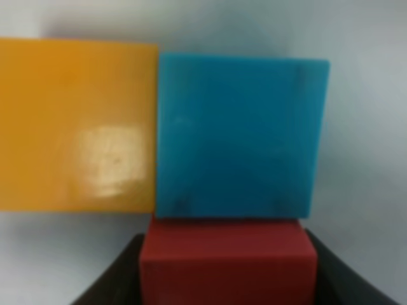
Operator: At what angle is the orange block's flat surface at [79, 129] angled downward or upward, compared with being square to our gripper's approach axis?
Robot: 14 degrees up
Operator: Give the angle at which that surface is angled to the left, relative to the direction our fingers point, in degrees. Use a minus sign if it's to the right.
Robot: -3
